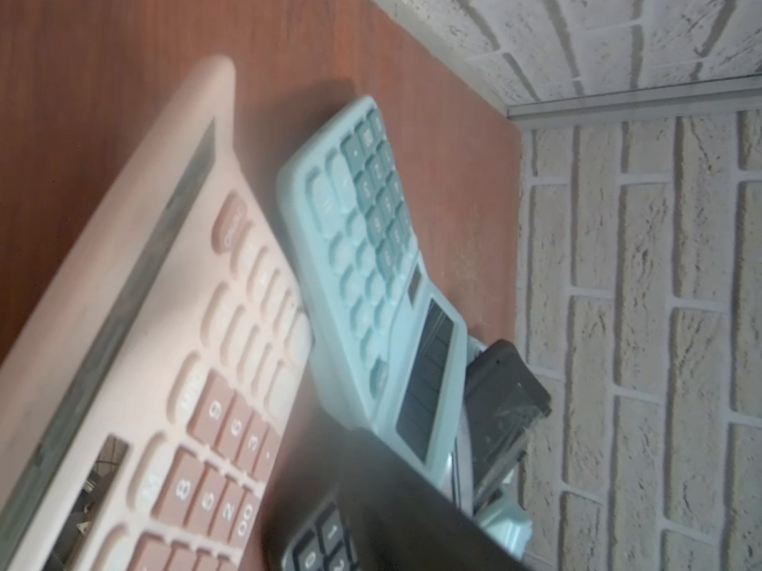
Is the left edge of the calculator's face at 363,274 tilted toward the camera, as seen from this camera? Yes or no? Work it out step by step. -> Normal (right, down, forward): (0.93, -0.03, -0.36)
Result: Yes.
